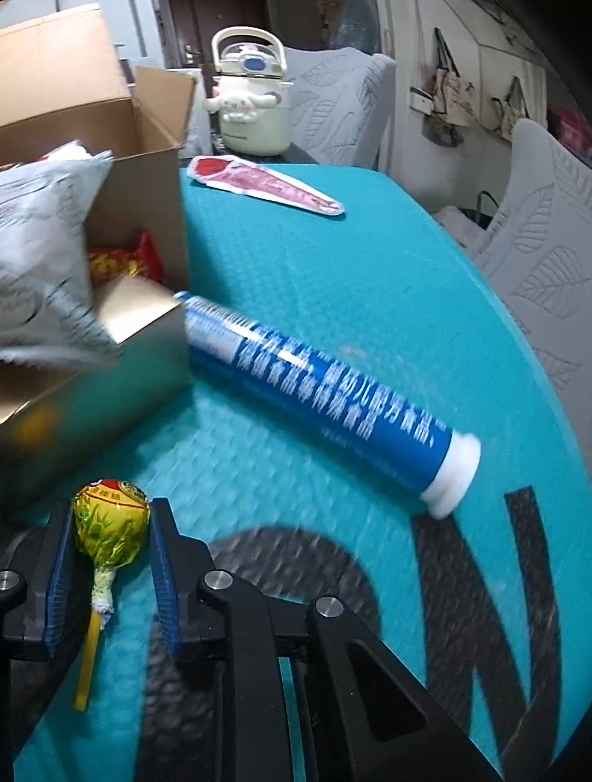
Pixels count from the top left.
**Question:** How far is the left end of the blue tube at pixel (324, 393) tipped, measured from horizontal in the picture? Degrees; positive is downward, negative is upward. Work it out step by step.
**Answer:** Ends: left (169, 310); right (465, 491)
Result: -31

